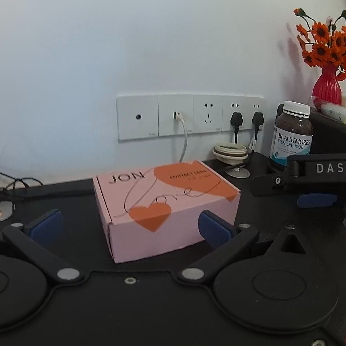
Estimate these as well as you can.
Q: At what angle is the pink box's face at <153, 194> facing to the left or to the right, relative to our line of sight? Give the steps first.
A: Normal (right, down, forward): (0.05, -0.89, -0.45)
Result: 2° right
